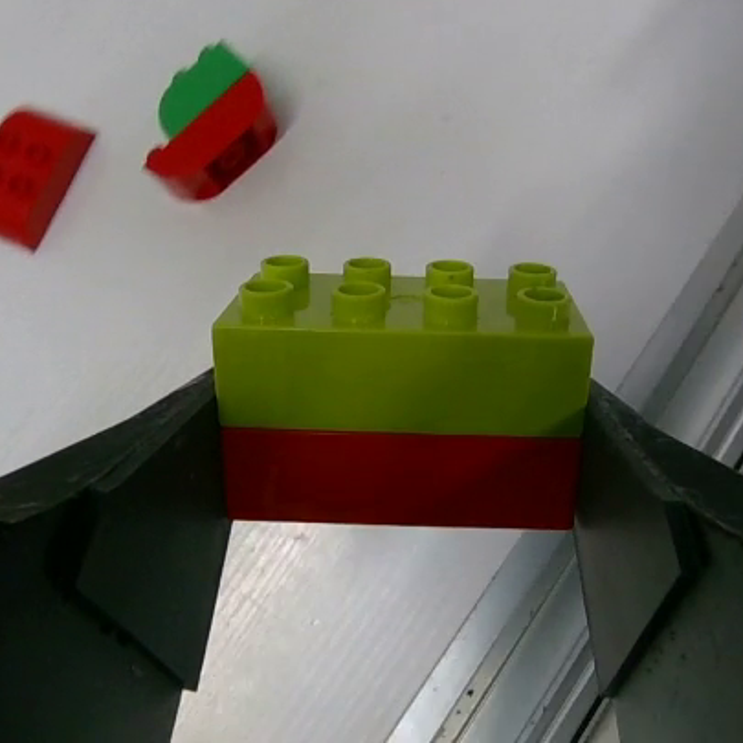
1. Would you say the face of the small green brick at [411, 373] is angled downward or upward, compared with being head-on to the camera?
Downward
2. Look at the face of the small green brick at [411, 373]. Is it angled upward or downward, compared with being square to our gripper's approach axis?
Upward
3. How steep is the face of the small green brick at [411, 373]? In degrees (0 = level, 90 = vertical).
30 deg
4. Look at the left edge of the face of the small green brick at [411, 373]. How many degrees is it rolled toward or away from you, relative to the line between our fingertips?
0 deg
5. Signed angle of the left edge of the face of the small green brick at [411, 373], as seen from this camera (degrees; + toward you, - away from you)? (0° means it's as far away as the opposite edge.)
-3
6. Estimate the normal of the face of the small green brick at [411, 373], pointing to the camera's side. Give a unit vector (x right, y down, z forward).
[-0.09, 0.40, -0.91]
